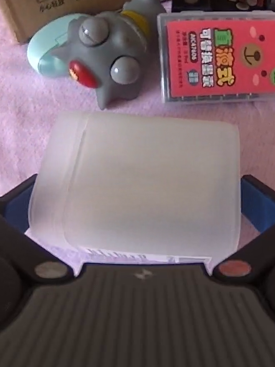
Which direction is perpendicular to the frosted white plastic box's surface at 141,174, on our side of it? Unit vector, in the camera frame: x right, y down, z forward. x=-0.05, y=-0.37, z=-0.93
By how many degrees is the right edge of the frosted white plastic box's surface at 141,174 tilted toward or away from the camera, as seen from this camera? 3 degrees toward the camera.
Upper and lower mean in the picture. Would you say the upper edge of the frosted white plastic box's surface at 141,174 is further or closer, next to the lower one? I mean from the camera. Further.
